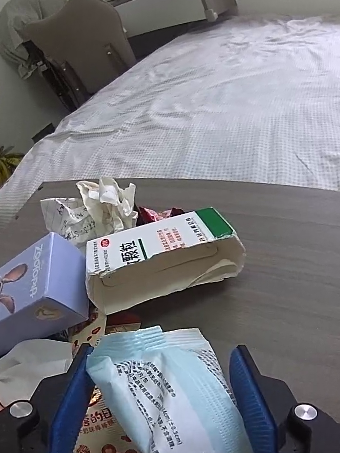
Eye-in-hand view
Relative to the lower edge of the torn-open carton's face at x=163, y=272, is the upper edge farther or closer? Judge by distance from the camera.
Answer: closer
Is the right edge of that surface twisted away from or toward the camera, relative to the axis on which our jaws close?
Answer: away from the camera
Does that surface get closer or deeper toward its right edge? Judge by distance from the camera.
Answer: deeper
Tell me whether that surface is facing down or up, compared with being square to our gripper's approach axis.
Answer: down
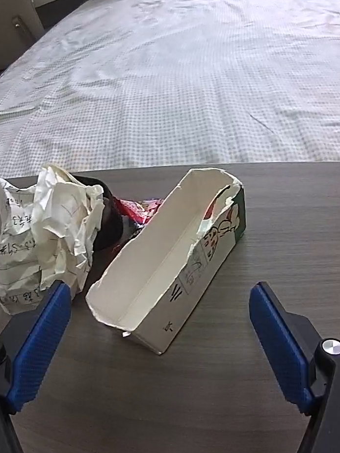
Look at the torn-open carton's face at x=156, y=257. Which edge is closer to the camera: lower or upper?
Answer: the lower edge
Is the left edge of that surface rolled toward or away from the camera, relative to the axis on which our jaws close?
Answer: away from the camera
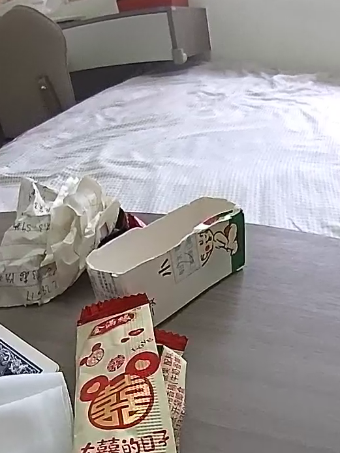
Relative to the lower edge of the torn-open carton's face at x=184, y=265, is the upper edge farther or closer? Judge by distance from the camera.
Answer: closer
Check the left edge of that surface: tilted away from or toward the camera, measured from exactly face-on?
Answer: toward the camera
